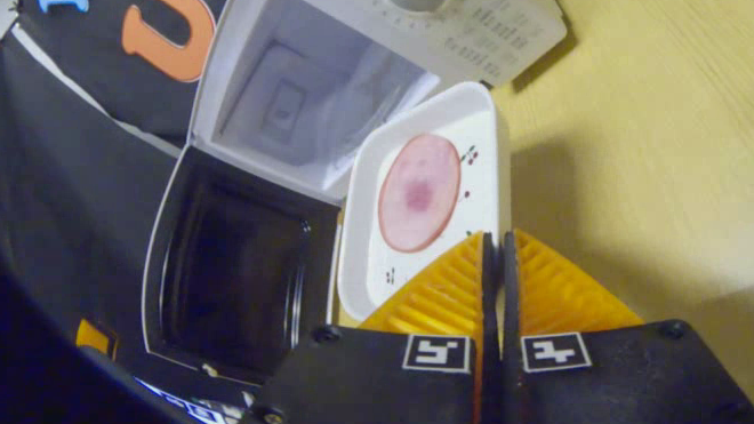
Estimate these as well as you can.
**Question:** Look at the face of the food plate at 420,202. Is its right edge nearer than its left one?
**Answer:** yes

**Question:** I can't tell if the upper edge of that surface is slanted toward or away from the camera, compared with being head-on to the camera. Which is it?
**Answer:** away from the camera

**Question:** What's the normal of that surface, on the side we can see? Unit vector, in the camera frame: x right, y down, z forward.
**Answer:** (-0.85, -0.22, -0.49)

